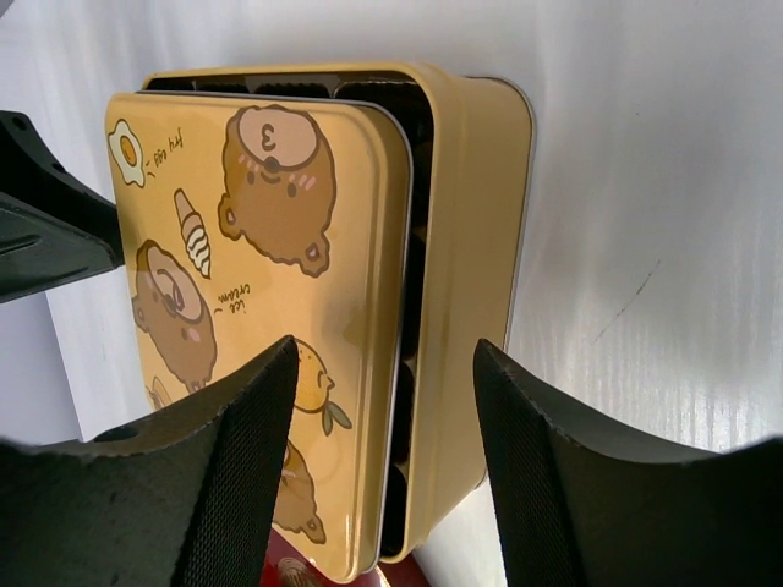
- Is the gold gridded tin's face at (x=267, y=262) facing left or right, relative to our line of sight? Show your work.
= Normal (right, down, forward): (-0.64, 0.22, -0.74)
Result: left
